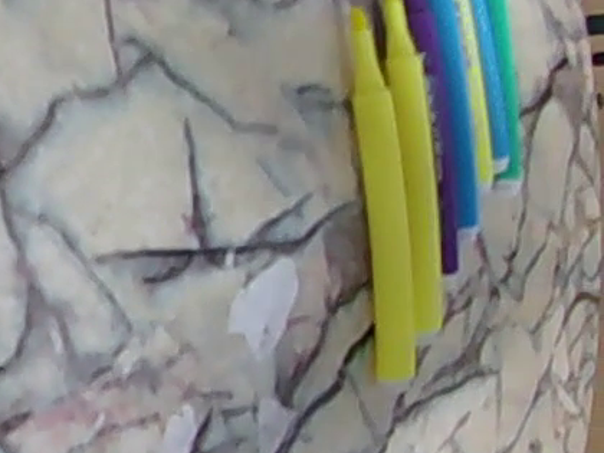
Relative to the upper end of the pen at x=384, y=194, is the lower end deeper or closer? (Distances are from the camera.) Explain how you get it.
Ends: lower x=394, y=381; upper x=354, y=9
Axis, upper to lower (right, down, forward): (0.13, 0.97, 0.21)
Result: deeper
